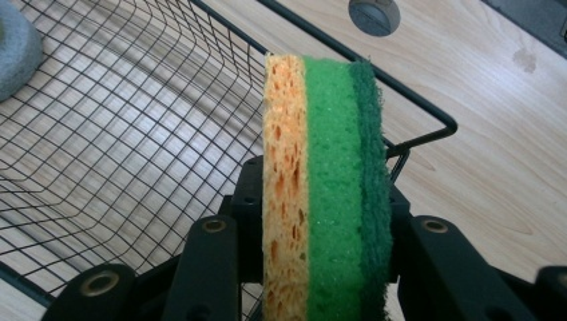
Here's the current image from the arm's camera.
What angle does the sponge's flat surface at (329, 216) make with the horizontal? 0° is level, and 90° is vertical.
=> 10 deg
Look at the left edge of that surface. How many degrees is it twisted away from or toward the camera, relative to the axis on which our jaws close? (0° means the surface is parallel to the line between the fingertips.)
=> 1 deg away
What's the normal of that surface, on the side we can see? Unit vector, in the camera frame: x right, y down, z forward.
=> [-0.01, -0.17, -0.99]
